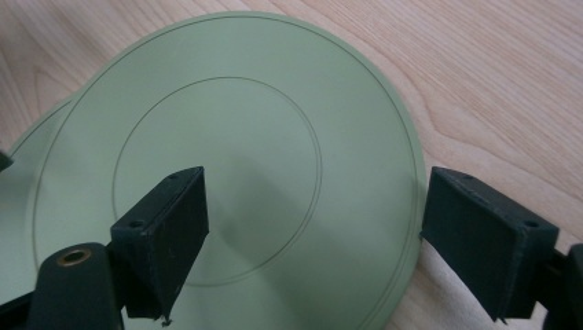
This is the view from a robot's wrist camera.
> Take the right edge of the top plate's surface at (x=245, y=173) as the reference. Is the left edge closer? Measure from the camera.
no
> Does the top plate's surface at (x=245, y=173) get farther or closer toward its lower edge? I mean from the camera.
closer
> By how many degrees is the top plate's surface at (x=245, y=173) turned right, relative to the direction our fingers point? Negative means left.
-6
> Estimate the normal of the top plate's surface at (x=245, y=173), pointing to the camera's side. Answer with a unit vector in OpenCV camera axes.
(-0.08, -0.28, -0.96)
